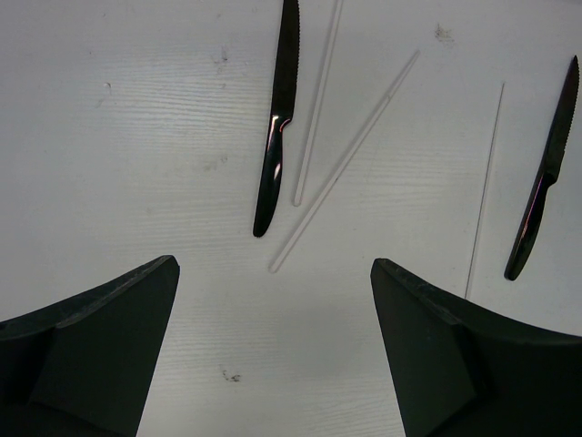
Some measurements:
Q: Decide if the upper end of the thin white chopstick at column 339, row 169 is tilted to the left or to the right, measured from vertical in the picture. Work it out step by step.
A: Ends: upper column 418, row 51; lower column 271, row 272
Result: to the right
